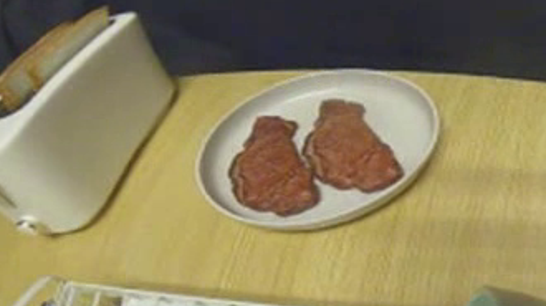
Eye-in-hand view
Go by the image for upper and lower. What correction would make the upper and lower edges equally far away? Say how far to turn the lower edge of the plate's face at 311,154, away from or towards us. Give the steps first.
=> Normal (right, down, forward): (-0.27, -0.57, -0.77)
Result: Turn it 35 degrees away from us
